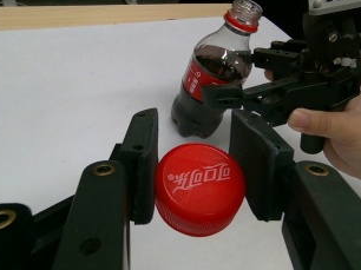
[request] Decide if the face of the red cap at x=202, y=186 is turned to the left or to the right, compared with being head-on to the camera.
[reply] Right
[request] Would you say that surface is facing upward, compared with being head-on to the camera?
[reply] Yep
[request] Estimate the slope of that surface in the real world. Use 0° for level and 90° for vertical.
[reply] 13 degrees
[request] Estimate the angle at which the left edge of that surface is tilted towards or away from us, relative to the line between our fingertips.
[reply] 4 degrees towards
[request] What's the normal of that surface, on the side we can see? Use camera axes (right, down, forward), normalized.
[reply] [0.08, -0.56, -0.82]
